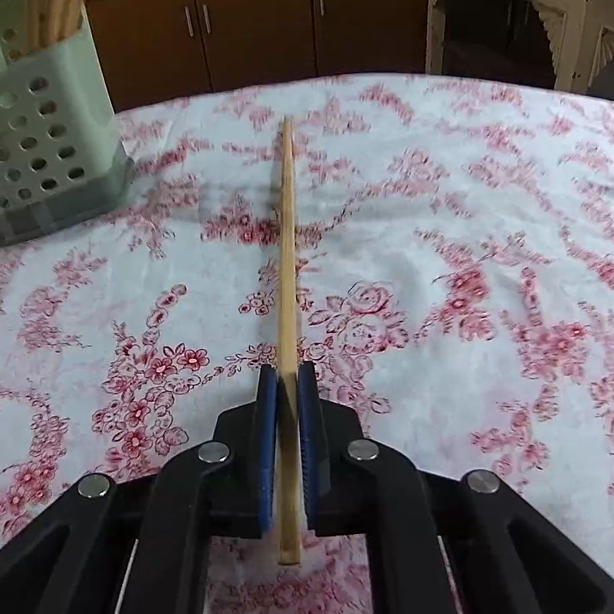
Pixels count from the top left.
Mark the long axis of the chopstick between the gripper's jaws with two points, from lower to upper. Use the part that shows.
(288, 564) and (287, 117)
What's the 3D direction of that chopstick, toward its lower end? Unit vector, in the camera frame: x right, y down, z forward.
(0.03, 0.79, -0.62)
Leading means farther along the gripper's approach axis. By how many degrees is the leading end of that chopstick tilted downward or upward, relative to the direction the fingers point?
33° up.
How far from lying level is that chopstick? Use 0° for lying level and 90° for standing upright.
1°.
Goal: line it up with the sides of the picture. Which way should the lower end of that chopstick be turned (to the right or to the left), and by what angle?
0°.
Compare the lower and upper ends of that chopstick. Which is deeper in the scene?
Upper.
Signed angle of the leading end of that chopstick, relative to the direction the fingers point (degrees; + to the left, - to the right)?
0
